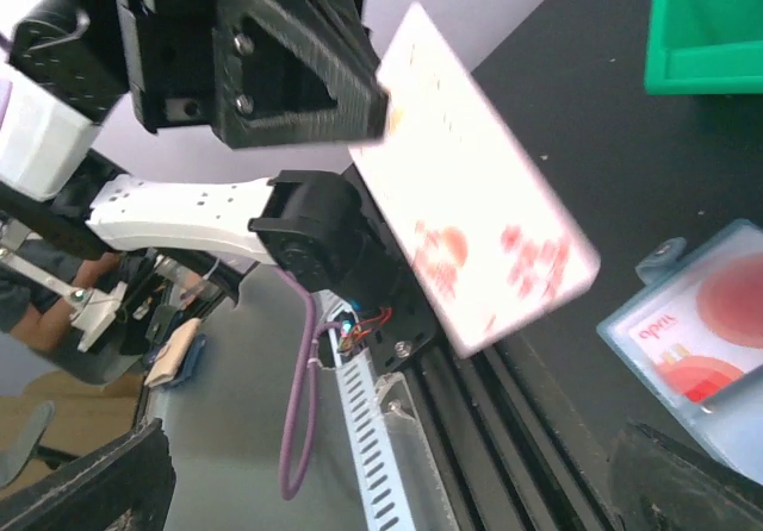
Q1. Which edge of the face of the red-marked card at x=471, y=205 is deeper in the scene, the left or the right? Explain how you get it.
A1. Normal (right, down, forward): [-0.79, 0.23, -0.58]
Result: The left edge

